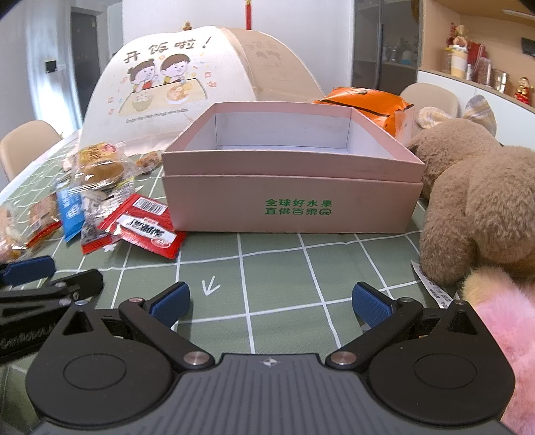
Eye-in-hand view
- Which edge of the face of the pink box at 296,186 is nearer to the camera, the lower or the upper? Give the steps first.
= Normal (right, down, forward): [0.00, 0.54, -0.84]
Result: upper
